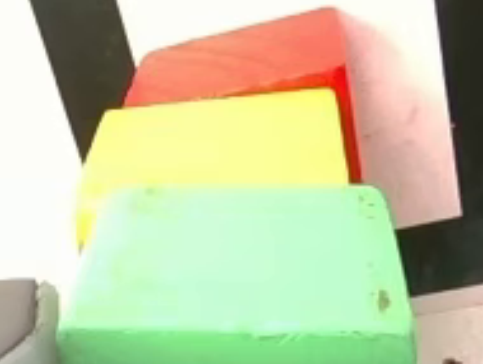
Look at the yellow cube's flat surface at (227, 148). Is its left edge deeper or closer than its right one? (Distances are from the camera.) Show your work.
Normal (right, down, forward): [-0.10, -0.89, -0.45]
Result: Deeper.
